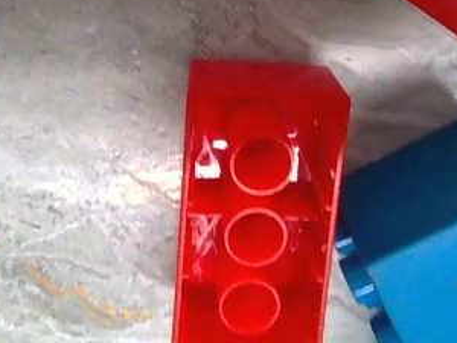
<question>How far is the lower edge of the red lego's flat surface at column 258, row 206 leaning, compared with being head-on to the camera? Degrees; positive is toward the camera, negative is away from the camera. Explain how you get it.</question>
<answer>Normal (right, down, forward): (0.02, 0.50, -0.87)
Result: -33</answer>
